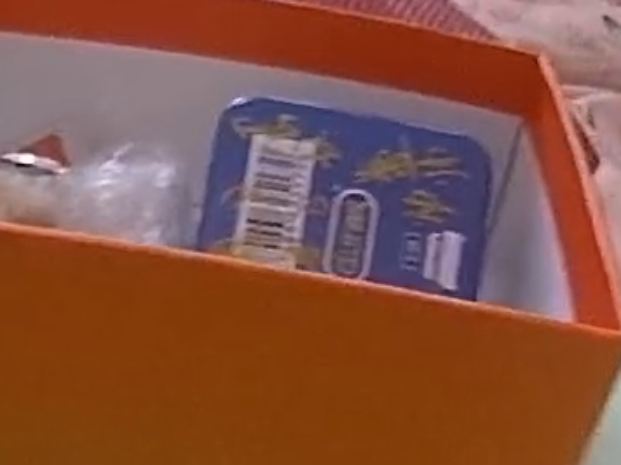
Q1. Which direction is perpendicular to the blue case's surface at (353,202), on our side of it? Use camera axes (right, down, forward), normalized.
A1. [-0.07, -0.34, -0.94]

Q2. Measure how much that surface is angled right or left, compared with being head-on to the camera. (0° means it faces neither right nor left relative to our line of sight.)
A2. 2 degrees left.

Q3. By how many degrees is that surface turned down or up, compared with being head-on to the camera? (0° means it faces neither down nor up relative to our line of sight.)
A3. 21 degrees up.

